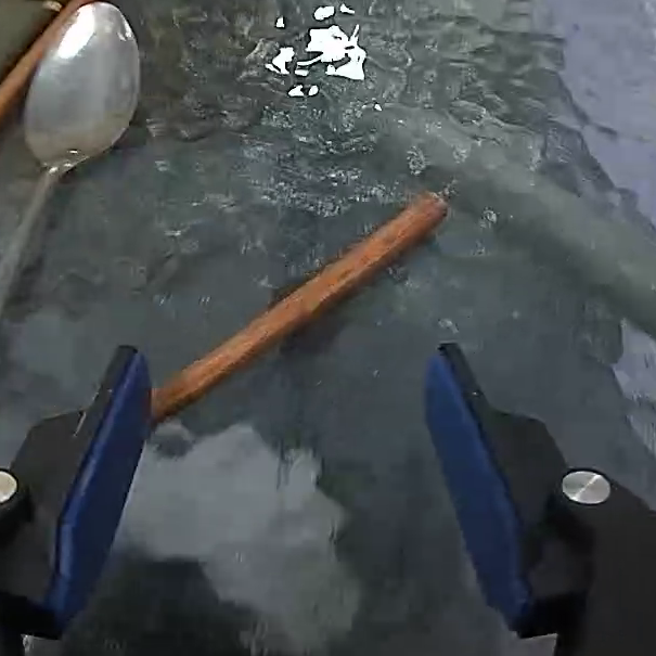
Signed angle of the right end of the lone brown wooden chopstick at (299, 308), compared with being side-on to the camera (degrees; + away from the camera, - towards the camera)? 19
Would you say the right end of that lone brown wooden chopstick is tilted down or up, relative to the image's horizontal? Up.
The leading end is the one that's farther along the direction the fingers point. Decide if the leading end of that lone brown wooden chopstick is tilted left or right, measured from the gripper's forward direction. Right.
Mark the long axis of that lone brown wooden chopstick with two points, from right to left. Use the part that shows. (445, 200) and (149, 412)
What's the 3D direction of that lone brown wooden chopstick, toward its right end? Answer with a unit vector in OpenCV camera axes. (0.76, -0.57, 0.32)
